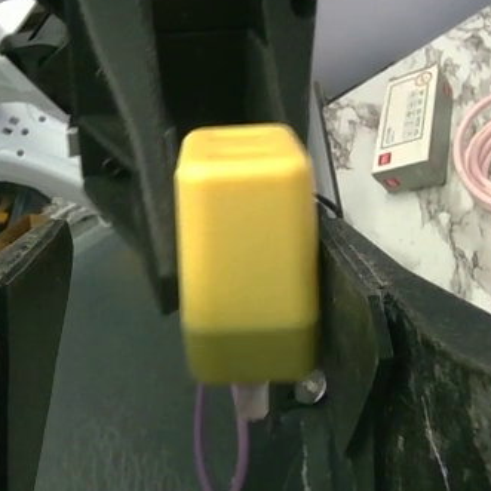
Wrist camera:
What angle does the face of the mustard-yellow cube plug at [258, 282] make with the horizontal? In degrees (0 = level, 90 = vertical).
63 deg

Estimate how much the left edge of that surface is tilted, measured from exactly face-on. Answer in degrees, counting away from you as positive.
4

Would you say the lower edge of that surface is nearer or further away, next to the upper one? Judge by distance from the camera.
Further away

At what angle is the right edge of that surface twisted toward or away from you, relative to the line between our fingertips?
8 deg toward me

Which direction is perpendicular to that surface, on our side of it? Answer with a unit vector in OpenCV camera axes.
(-0.09, 0.31, -0.95)

